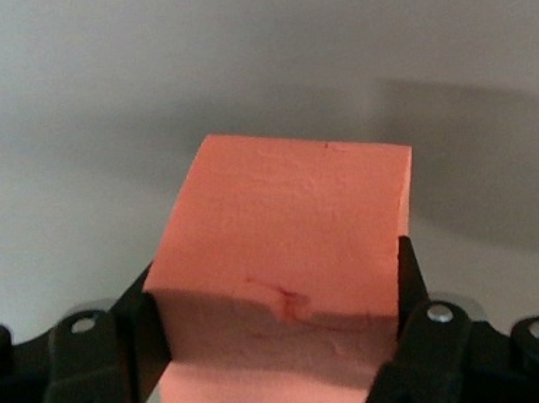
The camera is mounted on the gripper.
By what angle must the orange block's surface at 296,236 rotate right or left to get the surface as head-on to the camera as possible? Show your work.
Normal (right, down, forward): x=-0.10, y=-0.70, z=-0.70
Result: turn it 5° right

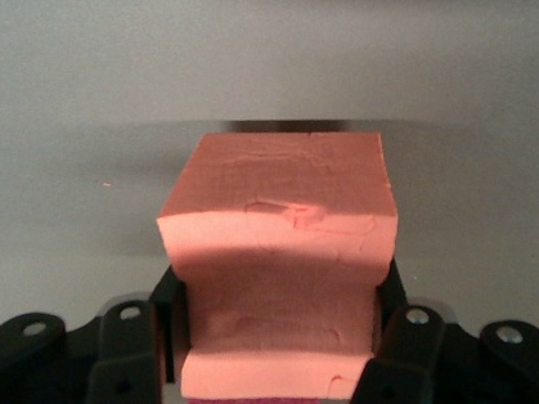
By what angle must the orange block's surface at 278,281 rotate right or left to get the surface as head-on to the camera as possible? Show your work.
Normal (right, down, forward): x=-0.08, y=0.46, z=-0.88
Result: turn it 4° right

